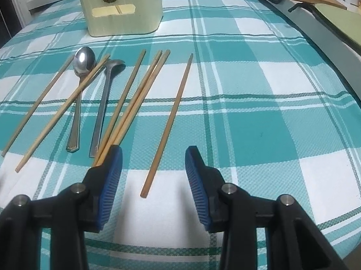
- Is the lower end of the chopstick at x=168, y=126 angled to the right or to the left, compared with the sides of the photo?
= To the left
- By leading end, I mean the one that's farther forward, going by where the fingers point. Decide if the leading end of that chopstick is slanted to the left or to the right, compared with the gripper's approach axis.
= To the right
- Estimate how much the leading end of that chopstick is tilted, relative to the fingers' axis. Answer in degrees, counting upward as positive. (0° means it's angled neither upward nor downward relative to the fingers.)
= 30
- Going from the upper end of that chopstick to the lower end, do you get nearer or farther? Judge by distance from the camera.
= Nearer
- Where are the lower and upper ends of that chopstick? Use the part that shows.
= x=142, y=197 and x=192, y=53
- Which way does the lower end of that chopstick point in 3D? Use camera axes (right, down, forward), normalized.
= (-0.23, 0.79, -0.57)
